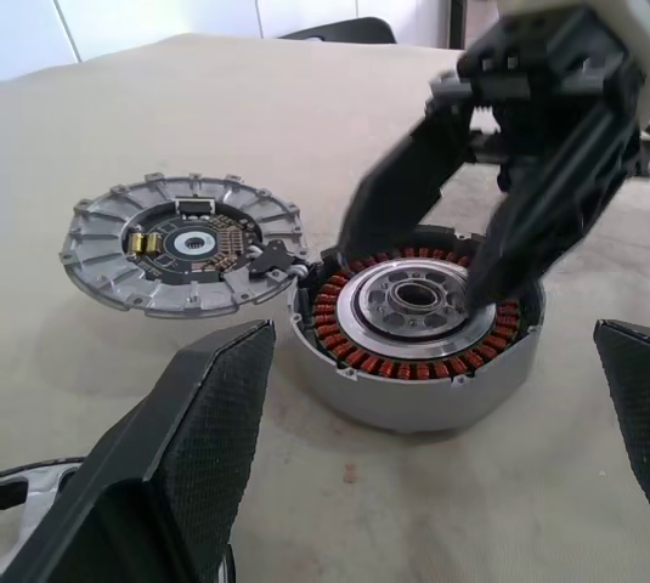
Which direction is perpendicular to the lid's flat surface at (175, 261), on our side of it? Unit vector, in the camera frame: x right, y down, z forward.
(0.11, -0.68, -0.73)
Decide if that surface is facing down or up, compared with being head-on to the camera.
Up.
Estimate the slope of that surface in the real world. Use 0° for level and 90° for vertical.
14°.
